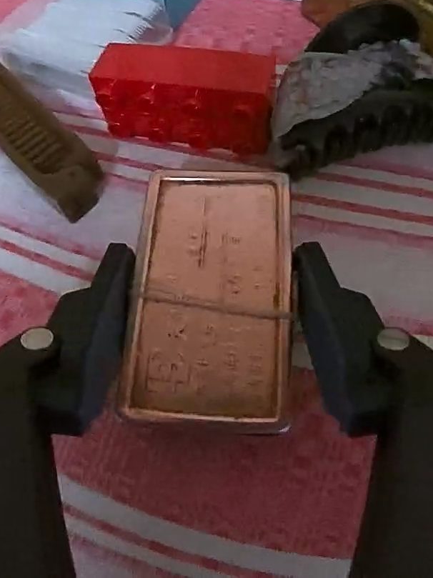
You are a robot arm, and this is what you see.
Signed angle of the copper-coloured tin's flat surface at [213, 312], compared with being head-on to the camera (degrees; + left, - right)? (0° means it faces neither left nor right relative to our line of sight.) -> 3
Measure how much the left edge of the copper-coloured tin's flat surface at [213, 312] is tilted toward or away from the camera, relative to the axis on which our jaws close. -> away by 4°
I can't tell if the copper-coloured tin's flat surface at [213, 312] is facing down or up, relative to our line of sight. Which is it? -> up
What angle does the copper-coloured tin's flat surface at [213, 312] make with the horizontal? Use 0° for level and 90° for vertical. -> 3°
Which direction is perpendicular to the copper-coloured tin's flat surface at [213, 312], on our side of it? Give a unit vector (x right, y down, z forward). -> [-0.05, -0.32, -0.95]
